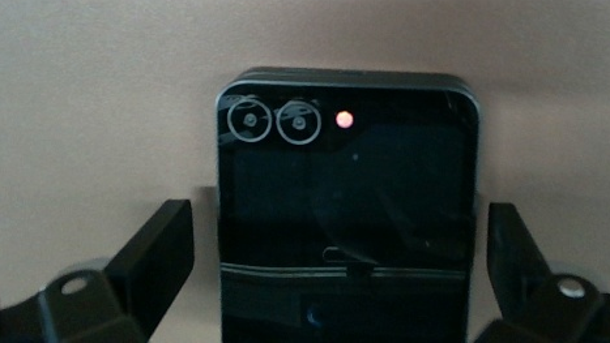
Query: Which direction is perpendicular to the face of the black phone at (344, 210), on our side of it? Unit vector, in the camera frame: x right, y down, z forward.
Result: x=-0.16, y=0.39, z=-0.91
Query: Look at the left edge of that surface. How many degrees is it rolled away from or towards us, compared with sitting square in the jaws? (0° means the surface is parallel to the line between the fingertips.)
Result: 2° away
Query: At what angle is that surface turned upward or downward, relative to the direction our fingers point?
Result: 1° down
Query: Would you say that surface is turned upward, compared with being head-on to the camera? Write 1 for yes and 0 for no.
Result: 0
